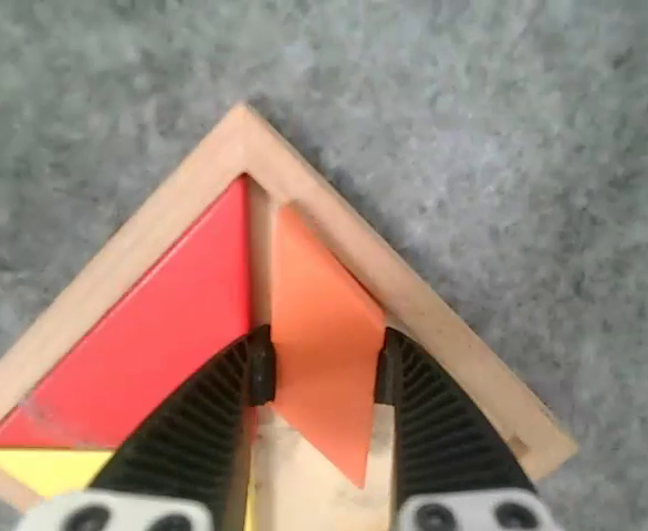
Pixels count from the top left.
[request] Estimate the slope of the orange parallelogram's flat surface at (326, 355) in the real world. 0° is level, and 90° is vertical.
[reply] 8 degrees
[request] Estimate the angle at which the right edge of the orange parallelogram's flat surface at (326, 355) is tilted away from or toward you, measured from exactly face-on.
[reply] toward me by 6 degrees
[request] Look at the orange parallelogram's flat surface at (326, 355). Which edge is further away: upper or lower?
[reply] the lower edge
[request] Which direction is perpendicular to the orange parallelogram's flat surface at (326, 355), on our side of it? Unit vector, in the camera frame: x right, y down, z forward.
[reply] [-0.10, 0.39, -0.91]
